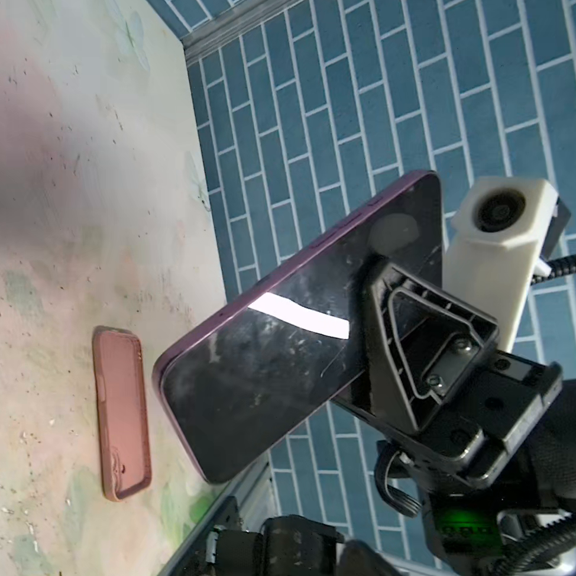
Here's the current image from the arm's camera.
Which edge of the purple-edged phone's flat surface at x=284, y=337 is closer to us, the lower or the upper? the upper edge
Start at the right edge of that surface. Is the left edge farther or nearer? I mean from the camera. nearer
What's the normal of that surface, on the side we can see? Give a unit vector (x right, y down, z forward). (0.64, 0.23, -0.73)
